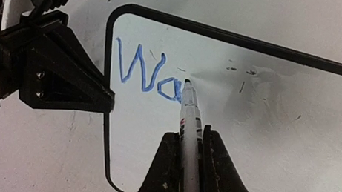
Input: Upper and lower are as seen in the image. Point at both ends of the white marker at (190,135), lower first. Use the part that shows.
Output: (192,191) and (189,79)
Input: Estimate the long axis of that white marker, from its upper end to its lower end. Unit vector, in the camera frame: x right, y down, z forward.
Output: x=-0.06, y=0.37, z=-0.92
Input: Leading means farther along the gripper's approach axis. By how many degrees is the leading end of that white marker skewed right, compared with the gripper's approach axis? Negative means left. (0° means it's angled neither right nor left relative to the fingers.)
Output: 0
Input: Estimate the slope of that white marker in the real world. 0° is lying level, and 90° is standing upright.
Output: 44 degrees.
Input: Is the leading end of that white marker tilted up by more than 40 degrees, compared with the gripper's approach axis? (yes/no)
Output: No.
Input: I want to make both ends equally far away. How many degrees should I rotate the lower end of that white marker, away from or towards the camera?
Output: Turn it 64 degrees away from the camera.
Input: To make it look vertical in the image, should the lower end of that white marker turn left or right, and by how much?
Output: Turn it 1 degree left.
